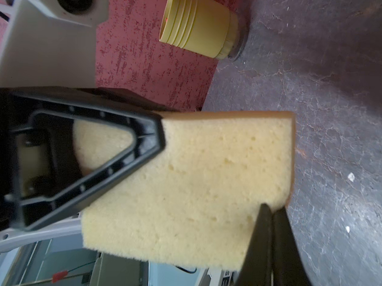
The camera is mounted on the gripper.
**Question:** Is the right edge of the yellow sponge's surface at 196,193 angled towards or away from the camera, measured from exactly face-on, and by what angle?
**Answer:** Towards the camera by 30 degrees

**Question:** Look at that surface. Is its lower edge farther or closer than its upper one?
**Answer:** Farther

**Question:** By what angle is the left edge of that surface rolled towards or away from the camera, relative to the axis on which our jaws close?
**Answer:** Away from the camera by 10 degrees

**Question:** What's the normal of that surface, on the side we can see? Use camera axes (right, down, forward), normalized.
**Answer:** (-0.50, 0.21, -0.84)

